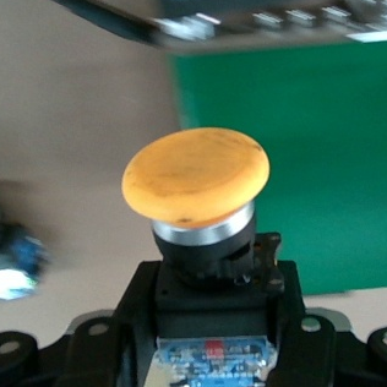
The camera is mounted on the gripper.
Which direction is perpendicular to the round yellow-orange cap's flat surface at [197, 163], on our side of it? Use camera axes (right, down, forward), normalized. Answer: (-0.10, -0.74, -0.67)
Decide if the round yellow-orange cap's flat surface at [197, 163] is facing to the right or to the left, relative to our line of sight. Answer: to the left
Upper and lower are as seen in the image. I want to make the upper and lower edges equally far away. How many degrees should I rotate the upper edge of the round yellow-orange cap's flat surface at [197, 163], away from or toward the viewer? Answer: turn it toward the viewer by 51 degrees
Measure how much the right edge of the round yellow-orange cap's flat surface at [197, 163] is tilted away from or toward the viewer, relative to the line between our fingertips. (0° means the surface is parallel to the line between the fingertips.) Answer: toward the viewer by 1 degree
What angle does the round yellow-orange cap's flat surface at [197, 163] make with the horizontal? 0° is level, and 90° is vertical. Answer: 86 degrees
